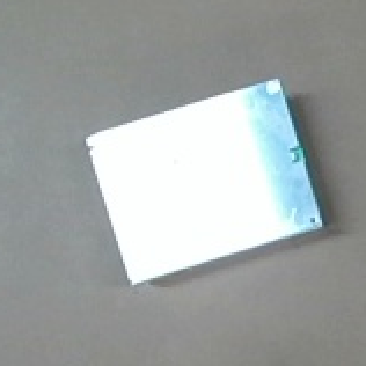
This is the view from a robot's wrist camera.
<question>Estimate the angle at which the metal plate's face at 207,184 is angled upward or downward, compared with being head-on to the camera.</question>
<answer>upward by 4 deg</answer>
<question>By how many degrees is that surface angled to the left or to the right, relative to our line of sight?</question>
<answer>to the left by 11 deg</answer>
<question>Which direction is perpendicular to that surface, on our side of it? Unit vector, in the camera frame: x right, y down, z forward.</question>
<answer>x=-0.22, y=-0.07, z=-0.97</answer>
